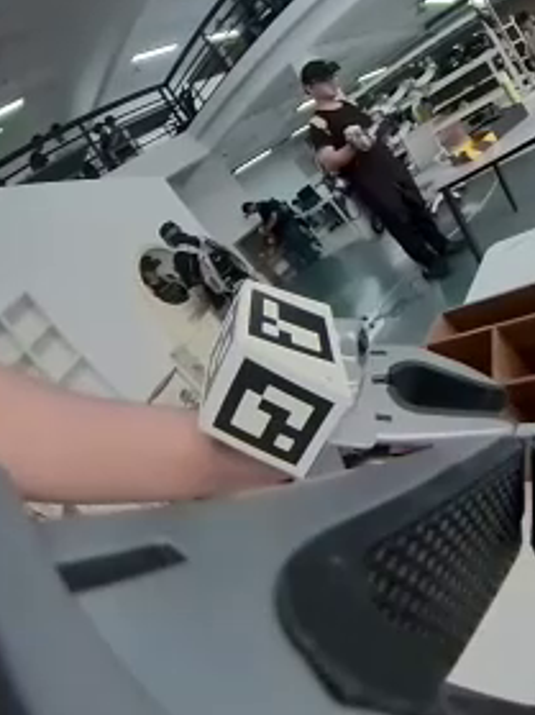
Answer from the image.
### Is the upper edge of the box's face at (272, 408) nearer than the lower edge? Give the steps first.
Normal (right, down, forward): x=-0.31, y=0.43, z=-0.85
Result: yes

